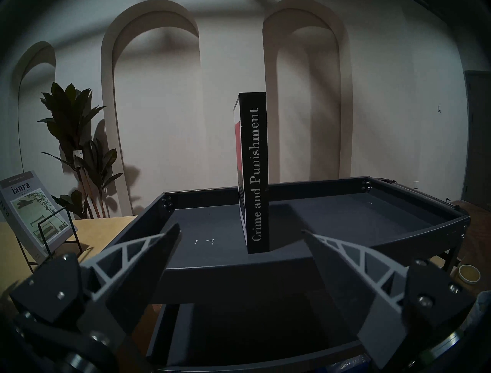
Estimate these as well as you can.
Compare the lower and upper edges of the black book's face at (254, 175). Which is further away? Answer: The lower edge
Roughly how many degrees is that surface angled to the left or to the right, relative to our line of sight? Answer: 6 deg to the right
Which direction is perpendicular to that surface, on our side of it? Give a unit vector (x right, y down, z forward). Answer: [0.06, 0.27, -0.96]
